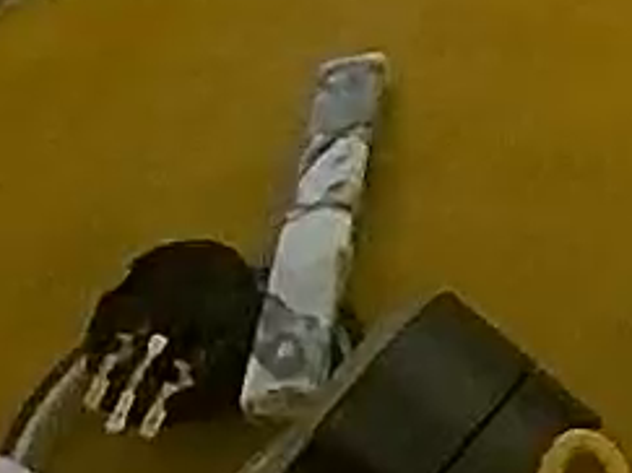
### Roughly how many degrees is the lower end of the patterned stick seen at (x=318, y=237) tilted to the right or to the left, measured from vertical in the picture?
To the left by 11°.

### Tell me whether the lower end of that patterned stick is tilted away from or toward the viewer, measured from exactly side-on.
Toward the viewer.

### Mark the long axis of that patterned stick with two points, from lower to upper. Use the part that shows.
(x=285, y=424) and (x=357, y=52)

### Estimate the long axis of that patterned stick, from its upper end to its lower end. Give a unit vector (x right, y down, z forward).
[-0.10, 0.64, -0.76]

